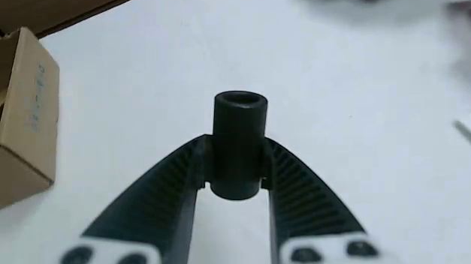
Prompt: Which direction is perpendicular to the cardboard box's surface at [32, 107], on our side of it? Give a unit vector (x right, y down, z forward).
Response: x=0.91, y=-0.42, z=0.03

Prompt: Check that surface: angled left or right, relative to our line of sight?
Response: Right

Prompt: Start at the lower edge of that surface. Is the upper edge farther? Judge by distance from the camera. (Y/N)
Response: Y

